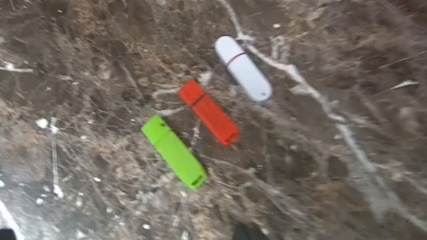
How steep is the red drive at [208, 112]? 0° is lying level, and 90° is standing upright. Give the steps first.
Ends: lower [234, 140]; upper [184, 85]
Axis, upper to lower (right, down, forward): (0.68, 0.73, -0.08)
Up: (0.10, -0.18, -0.98)
Result: 1°

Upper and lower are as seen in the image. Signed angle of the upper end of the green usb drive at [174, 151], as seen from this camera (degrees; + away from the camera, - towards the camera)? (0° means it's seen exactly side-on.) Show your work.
Ends: upper [149, 119]; lower [200, 185]
Axis, lower to upper (right, down, forward): (-0.67, -0.74, 0.08)
Result: 5

